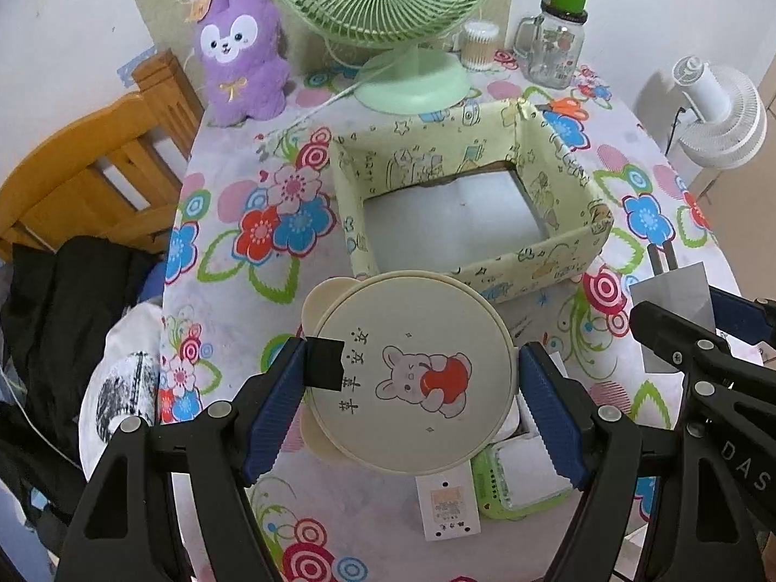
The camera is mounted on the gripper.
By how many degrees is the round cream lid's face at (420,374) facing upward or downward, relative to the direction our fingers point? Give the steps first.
Normal (right, down, forward): x=-0.03, y=-0.18, z=-0.98
Fingers: x=0.06, y=-0.37, z=0.93
Result: up by 32°

